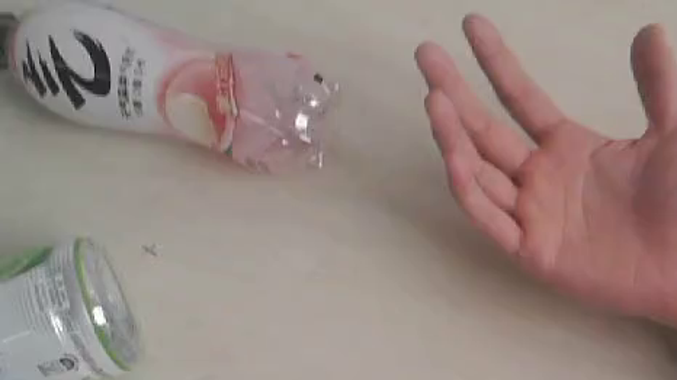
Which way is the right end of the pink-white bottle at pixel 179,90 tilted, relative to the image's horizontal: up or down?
down
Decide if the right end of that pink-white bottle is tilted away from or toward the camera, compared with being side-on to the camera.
toward
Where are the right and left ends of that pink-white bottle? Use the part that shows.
329,129 and 3,45
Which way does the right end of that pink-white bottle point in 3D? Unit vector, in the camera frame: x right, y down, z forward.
x=0.95, y=0.23, z=-0.21
